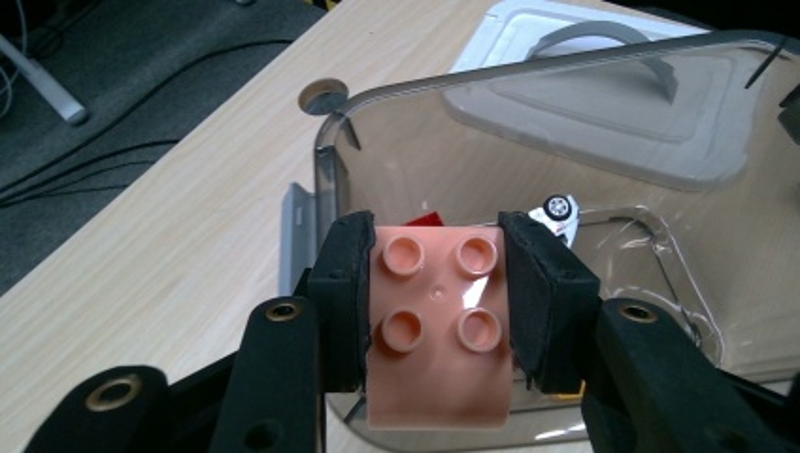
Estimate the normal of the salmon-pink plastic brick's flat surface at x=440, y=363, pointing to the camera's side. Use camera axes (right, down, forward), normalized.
x=0.00, y=-0.26, z=-0.97
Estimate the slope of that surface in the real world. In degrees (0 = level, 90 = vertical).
15°
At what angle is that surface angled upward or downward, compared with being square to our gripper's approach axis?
33° up
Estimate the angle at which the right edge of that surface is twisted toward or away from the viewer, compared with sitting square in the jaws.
0°
